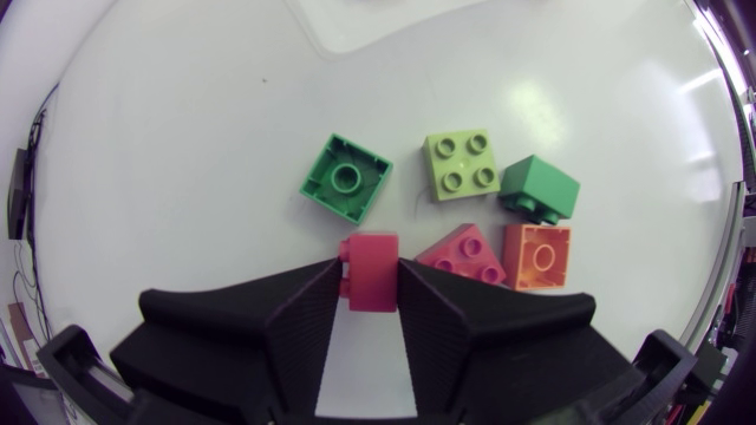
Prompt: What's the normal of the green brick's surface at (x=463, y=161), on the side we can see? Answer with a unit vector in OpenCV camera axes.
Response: x=-0.08, y=-0.05, z=-1.00

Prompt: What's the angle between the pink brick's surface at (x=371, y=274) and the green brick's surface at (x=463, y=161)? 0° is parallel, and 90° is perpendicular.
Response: 6 degrees.

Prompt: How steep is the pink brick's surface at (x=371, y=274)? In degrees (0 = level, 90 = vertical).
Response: 4 degrees.

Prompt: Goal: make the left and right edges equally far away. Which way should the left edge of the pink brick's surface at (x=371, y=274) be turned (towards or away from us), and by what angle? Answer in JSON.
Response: {"turn": "none", "degrees": 0}

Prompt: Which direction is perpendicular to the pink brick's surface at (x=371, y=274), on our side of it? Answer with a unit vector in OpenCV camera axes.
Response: x=0.03, y=-0.05, z=-1.00

